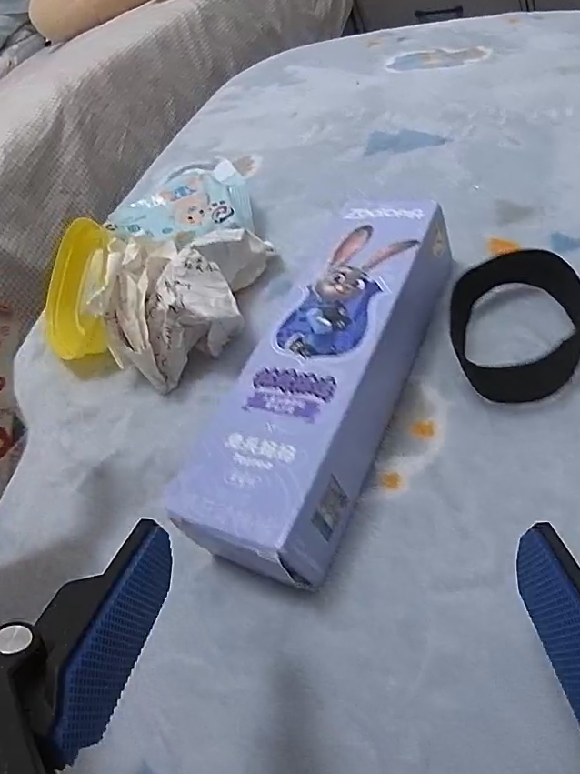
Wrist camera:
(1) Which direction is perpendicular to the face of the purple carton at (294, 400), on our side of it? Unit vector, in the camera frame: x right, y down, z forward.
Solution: (-0.33, -0.59, -0.74)
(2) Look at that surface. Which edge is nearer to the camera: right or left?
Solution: Right
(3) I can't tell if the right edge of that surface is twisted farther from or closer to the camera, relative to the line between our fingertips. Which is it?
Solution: Closer
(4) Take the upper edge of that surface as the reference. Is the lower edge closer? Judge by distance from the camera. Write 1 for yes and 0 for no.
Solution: 1
